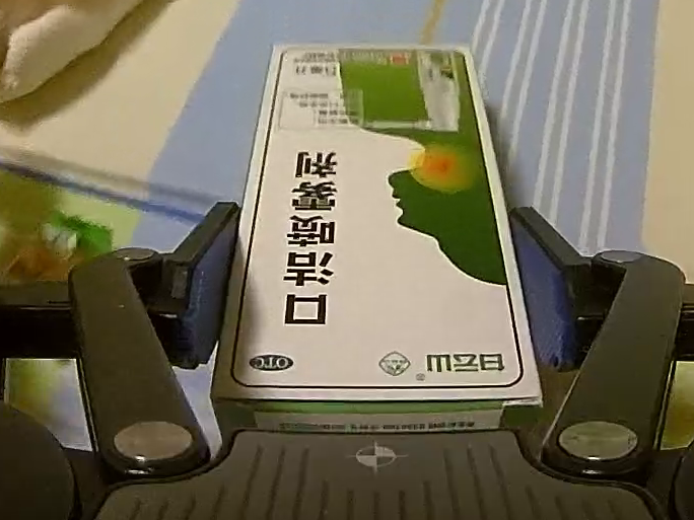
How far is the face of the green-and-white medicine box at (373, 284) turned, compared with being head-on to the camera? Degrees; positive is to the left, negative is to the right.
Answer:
-2
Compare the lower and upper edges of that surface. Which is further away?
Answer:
Upper
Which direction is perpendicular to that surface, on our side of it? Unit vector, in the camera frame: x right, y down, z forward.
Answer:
(0.00, -0.58, -0.81)
